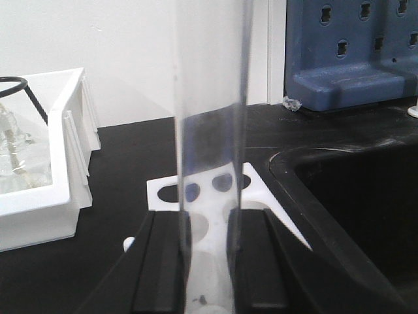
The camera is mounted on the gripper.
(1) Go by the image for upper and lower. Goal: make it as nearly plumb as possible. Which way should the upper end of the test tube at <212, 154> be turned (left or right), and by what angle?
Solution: Turn it 7° left.
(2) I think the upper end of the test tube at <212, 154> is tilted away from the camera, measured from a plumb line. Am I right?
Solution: Yes.
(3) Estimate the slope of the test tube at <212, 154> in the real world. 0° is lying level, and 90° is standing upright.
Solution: 78°.
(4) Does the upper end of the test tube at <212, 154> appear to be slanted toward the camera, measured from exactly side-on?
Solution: Yes.
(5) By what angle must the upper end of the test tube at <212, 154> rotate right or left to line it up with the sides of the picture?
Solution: Turn it 1° left.
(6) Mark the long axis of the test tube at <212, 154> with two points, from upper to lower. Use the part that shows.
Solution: <214, 0> and <209, 313>
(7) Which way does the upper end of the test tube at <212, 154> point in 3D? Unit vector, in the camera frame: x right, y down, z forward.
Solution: [0.01, -0.95, -0.32]
